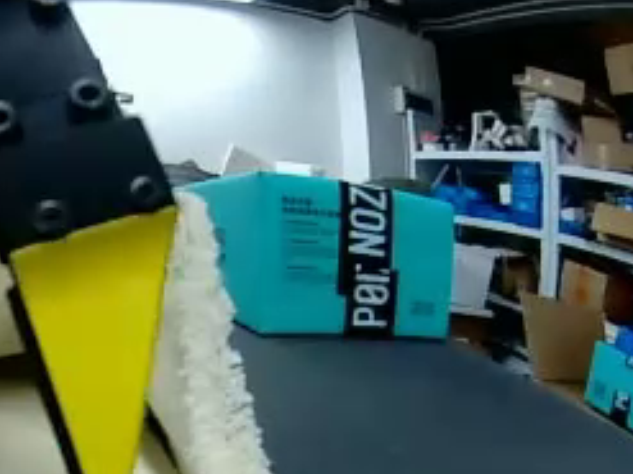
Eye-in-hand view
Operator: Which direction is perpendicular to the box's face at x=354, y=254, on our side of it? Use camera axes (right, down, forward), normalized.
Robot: [0.49, 0.06, -0.87]
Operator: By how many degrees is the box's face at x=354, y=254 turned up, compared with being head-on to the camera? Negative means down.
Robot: -6
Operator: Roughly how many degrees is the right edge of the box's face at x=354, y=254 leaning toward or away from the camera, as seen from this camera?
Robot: 34 degrees away from the camera
